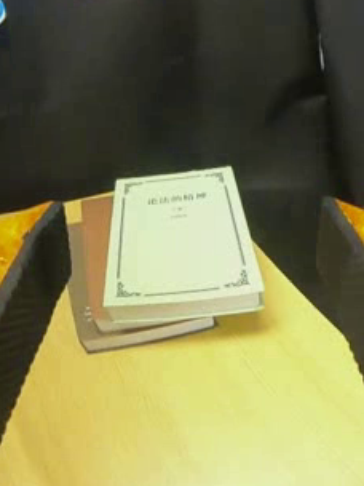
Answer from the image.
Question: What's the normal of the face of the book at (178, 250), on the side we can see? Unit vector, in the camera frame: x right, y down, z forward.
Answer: [-0.23, -0.69, -0.68]

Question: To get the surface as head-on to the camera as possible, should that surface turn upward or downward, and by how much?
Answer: turn it 44° down

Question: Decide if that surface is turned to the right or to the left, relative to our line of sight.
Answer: left

